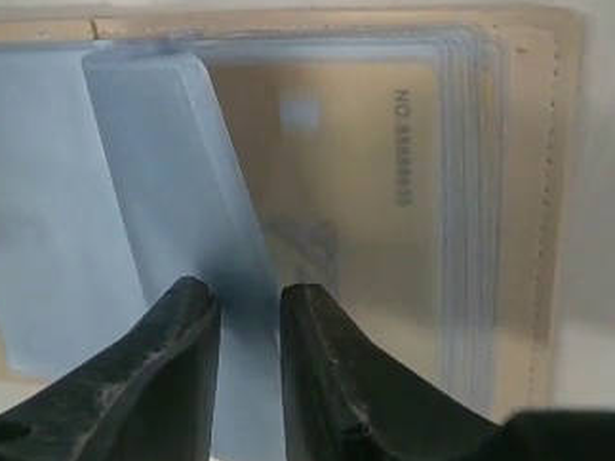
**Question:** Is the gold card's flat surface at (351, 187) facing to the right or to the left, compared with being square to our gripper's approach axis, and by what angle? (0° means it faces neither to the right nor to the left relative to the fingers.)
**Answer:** 16° left.

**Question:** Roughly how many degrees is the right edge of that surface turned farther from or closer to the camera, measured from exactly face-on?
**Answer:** 9° closer.

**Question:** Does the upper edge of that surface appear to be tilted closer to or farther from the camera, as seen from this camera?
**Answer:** Closer.

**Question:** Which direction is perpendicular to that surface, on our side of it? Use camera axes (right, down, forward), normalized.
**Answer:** [-0.20, 0.45, -0.87]

